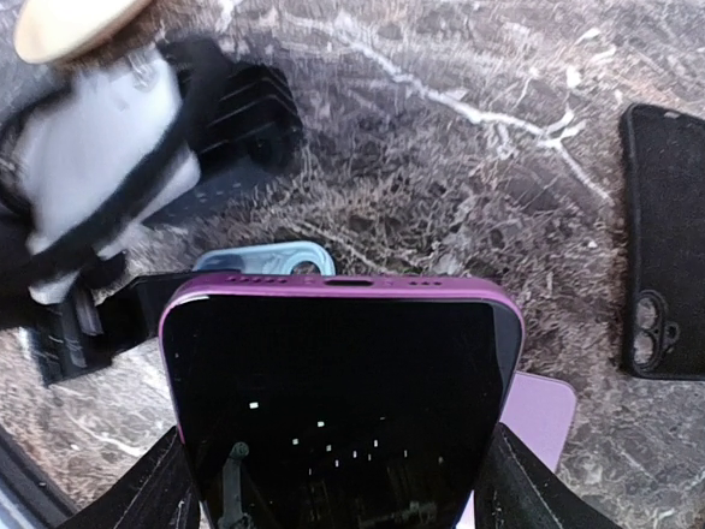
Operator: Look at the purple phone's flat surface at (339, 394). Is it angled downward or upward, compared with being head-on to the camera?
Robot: downward
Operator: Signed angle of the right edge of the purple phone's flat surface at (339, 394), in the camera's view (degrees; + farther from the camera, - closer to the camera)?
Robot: 2
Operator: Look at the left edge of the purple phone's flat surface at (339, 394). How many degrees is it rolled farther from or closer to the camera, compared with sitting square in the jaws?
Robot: closer to the camera by 1°
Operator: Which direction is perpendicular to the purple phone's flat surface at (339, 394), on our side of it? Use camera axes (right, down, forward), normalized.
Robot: (0.06, 0.32, -0.95)
